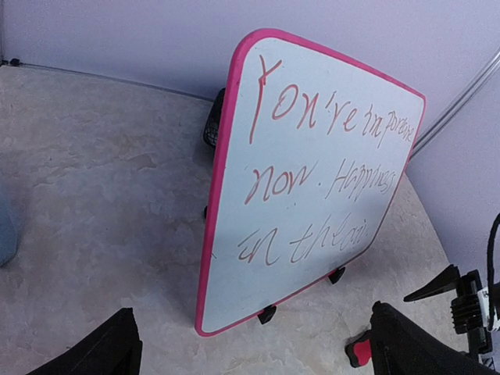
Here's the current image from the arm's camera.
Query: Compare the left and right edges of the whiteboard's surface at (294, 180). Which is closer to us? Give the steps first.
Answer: Normal (right, down, forward): x=0.60, y=0.44, z=-0.67
Result: The left edge.
